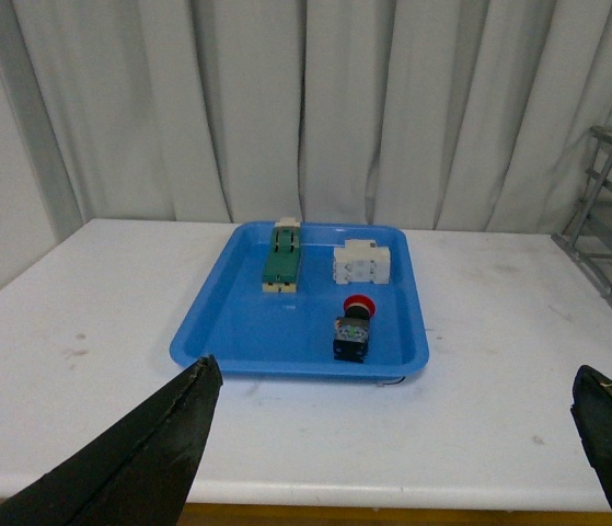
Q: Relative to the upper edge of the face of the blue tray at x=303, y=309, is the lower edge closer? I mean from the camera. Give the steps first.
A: Normal (right, down, forward): x=-0.02, y=-0.86, z=-0.51
Result: yes
